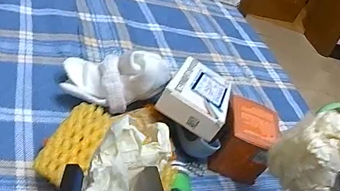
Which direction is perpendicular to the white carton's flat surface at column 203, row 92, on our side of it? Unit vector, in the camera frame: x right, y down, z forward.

x=0.46, y=-0.77, z=-0.44

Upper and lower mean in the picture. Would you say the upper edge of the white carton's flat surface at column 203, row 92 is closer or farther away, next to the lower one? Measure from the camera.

Farther away.

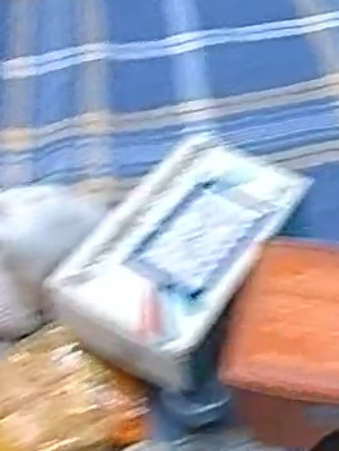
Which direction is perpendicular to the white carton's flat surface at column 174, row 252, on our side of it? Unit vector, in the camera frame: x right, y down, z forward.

x=-0.03, y=-0.73, z=-0.68

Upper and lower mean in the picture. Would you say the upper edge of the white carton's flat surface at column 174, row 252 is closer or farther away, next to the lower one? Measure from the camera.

Farther away.

